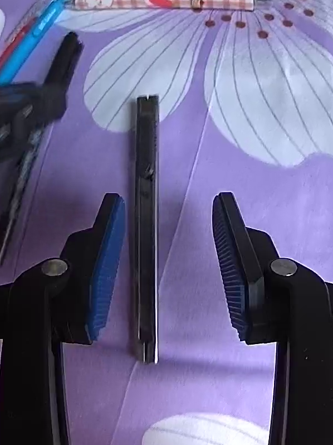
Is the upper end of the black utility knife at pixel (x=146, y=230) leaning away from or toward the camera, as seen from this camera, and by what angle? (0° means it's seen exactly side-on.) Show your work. Ends: upper (x=147, y=95); lower (x=147, y=363)
Axis, lower to upper (right, down, forward): x=-0.01, y=-0.98, z=0.19
Result: 11 deg away from the camera
